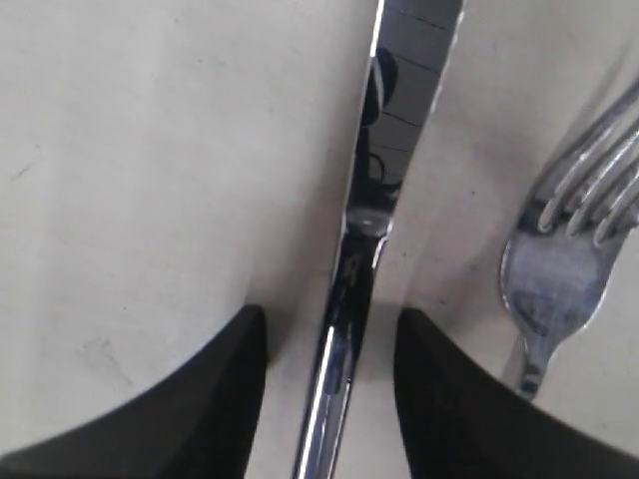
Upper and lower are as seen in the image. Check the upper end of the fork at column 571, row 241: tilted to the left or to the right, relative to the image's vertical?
Right.
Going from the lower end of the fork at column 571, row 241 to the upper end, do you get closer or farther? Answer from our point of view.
Closer.
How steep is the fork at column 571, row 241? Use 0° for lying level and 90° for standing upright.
0 degrees.
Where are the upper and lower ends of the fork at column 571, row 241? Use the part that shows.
column 633, row 78 and column 514, row 393
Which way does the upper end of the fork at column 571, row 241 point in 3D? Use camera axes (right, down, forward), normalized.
x=0.22, y=-0.93, z=-0.30
